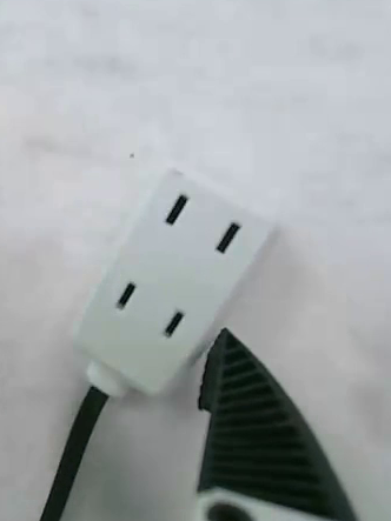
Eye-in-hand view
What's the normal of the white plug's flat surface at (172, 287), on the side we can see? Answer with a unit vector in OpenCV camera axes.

x=0.05, y=0.16, z=-0.99

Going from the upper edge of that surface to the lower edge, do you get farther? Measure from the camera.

yes

